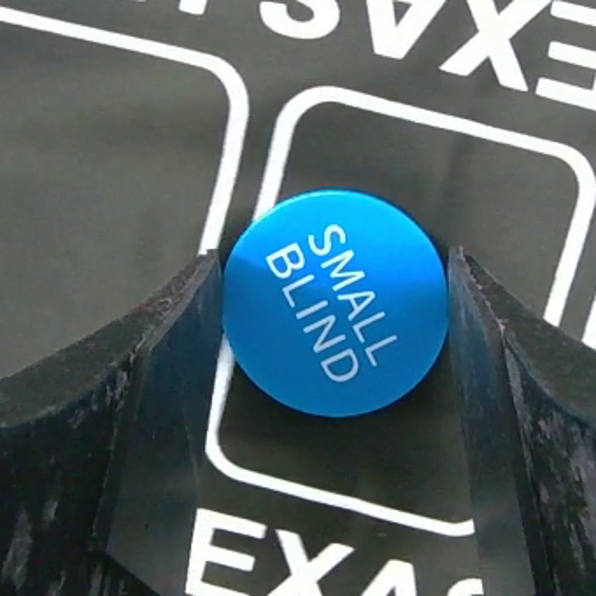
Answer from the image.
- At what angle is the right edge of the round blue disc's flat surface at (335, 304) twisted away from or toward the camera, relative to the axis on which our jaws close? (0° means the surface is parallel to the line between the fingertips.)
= 1° toward.
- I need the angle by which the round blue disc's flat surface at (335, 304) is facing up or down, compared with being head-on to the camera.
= 12° down.
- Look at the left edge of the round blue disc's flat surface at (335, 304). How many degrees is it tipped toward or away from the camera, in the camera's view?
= 3° away.
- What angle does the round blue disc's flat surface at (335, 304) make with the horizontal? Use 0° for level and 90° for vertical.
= 2°.
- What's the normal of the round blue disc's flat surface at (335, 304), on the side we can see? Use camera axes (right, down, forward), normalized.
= x=-0.11, y=0.20, z=-0.97
